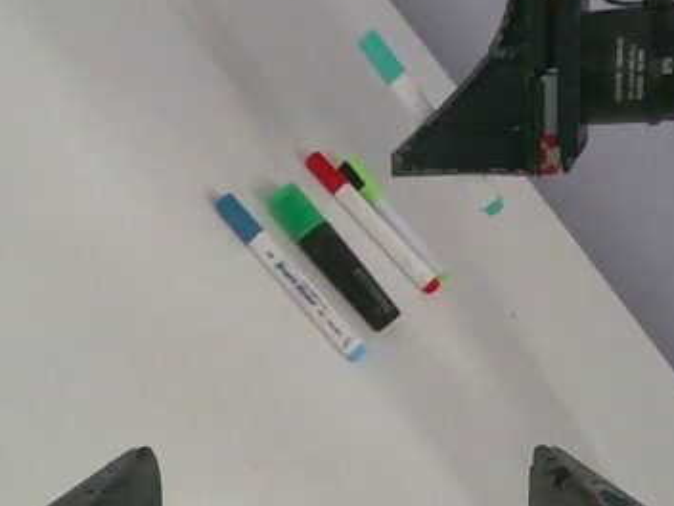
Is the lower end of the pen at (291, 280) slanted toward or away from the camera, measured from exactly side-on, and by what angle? 8° toward
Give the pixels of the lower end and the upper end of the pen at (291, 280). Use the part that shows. (361, 359) and (219, 197)
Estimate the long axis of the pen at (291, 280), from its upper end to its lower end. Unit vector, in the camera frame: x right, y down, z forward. (0.66, 0.74, -0.12)
